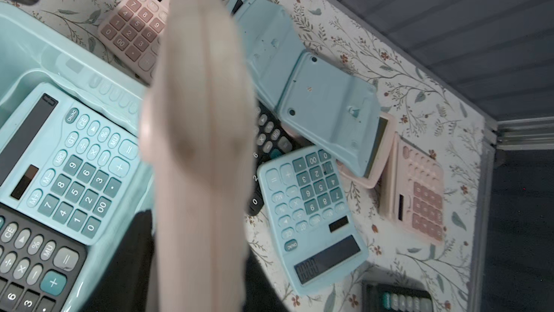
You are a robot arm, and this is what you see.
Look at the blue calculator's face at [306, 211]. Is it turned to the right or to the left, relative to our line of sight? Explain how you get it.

Normal (right, down, forward): x=0.54, y=0.06, z=-0.84
Result: Right

